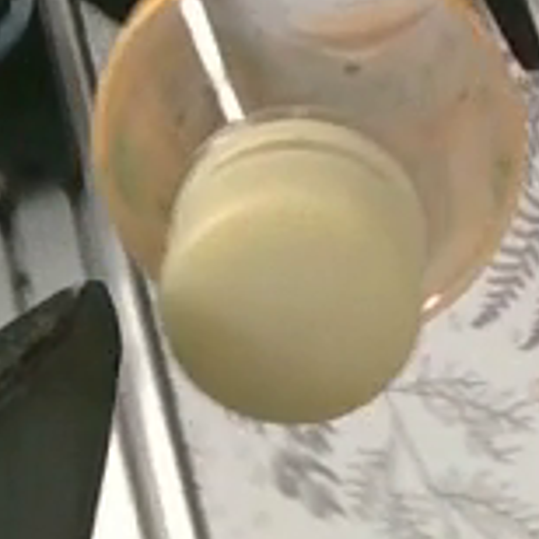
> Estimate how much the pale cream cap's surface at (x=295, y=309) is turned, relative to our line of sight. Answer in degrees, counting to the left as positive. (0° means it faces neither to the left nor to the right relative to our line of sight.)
4
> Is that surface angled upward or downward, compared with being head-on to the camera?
Downward.
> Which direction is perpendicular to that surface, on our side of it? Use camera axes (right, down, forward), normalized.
(-0.08, 0.38, -0.92)
